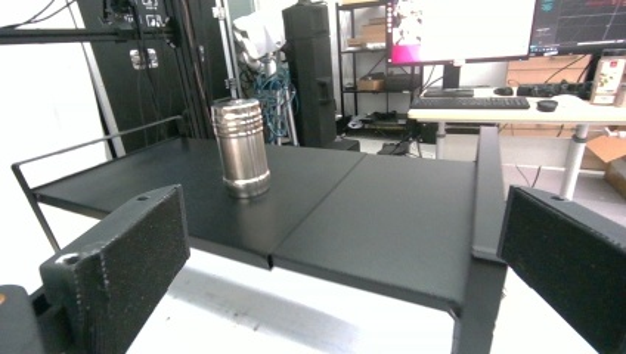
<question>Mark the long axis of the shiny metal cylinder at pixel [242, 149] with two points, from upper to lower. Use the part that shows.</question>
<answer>[234, 99] and [251, 197]</answer>
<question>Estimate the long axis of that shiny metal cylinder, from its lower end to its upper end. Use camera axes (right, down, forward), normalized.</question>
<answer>x=-0.09, y=-0.92, z=-0.37</answer>
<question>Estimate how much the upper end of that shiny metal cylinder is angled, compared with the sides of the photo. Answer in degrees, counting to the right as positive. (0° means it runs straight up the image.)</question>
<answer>-10</answer>
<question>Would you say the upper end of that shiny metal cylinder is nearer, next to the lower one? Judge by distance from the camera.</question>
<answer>Yes</answer>
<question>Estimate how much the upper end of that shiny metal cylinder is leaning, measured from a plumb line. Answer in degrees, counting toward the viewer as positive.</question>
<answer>-2</answer>
